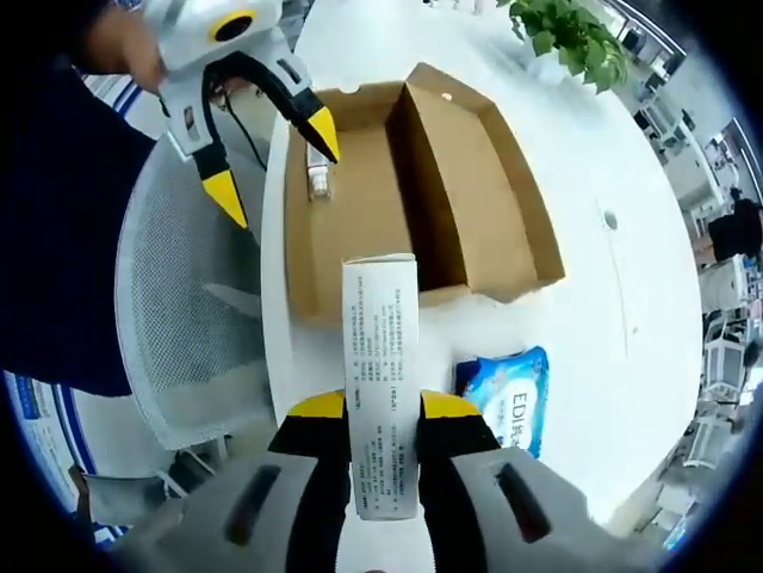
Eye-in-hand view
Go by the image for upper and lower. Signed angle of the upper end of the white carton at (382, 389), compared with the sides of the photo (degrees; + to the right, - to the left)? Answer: -2
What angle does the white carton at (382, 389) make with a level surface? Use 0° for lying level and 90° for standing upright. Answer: 3°
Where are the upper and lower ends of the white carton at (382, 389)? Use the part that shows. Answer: (376, 255) and (388, 519)
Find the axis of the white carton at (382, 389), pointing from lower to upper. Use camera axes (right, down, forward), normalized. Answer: (-0.04, -0.99, 0.14)
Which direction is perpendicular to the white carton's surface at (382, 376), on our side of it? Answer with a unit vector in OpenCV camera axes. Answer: (-0.09, -0.13, -0.99)
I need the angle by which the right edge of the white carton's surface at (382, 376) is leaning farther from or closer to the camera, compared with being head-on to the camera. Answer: 5° closer
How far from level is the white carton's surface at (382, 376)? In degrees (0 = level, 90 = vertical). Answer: 6°
